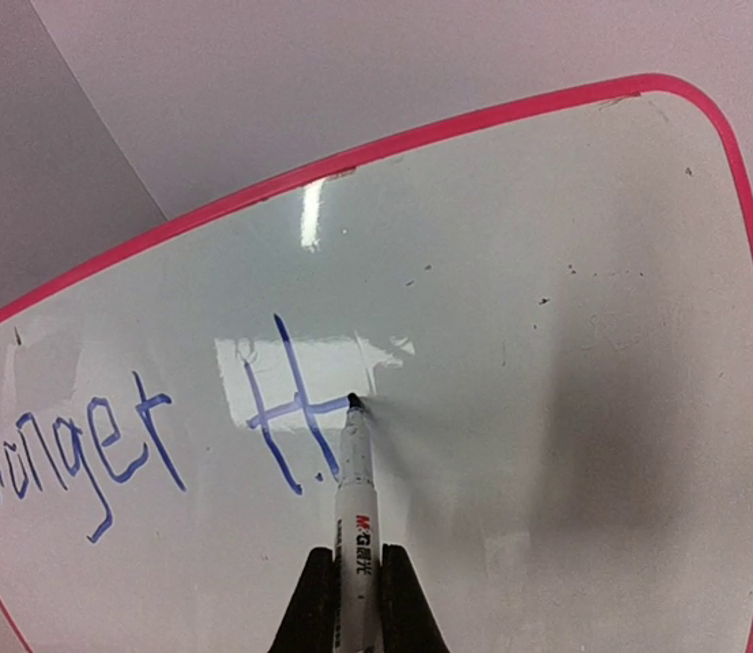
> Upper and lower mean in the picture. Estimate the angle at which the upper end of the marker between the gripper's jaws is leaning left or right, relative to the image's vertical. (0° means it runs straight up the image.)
left by 1 degree
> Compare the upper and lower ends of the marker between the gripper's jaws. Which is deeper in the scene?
the upper end
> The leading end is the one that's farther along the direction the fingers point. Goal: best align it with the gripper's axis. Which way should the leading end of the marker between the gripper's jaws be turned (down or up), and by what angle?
turn it up by 6 degrees
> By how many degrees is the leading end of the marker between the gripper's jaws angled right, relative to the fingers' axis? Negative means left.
-1
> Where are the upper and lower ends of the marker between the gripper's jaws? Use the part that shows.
(355, 393) and (358, 652)
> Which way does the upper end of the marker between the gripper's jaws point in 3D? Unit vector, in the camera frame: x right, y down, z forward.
x=-0.05, y=-0.35, z=0.94
